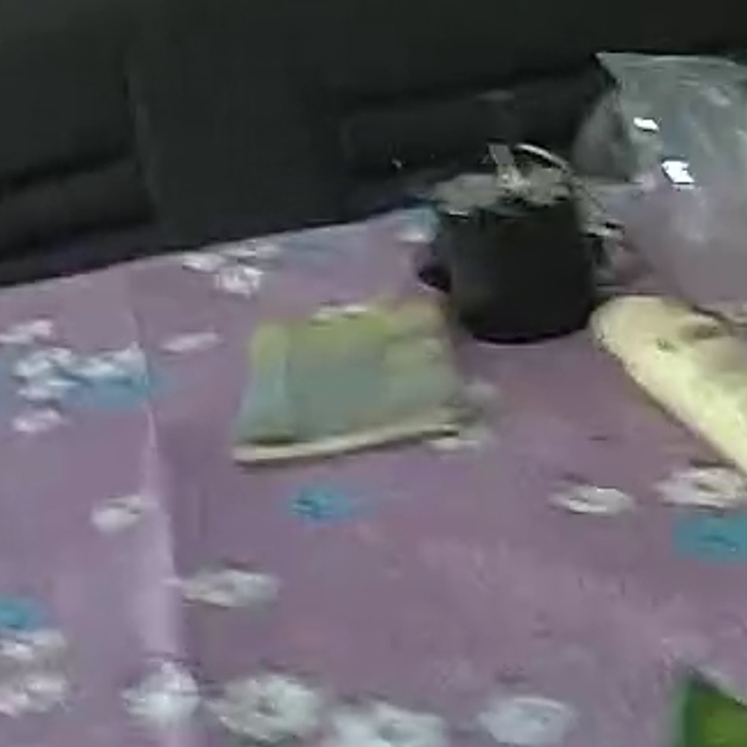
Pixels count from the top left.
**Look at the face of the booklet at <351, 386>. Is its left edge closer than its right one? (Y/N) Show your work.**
Normal (right, down, forward): [-0.21, -0.88, -0.43]
Result: N

